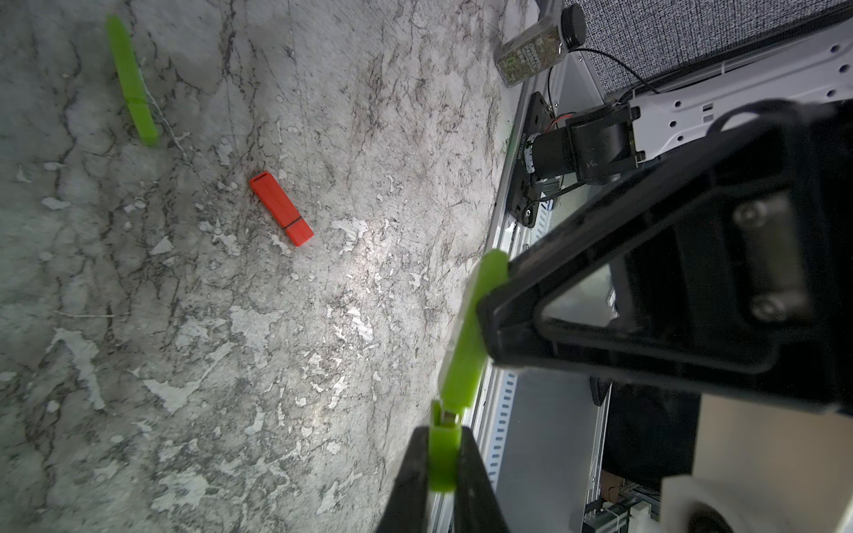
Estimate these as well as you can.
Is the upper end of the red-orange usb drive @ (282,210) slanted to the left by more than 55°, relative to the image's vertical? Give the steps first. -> Ends: upper (256,175); lower (306,241)
Result: no
